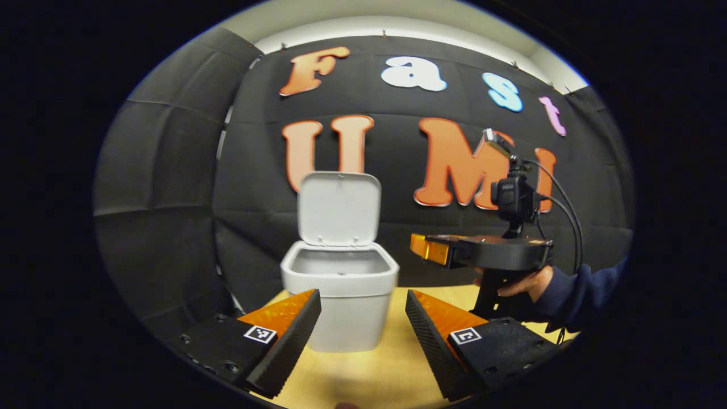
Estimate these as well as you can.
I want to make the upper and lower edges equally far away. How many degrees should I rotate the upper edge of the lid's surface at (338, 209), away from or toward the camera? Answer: turn it 13° away from the camera
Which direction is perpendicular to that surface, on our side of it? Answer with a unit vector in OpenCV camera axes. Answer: [0.16, 0.19, -0.97]
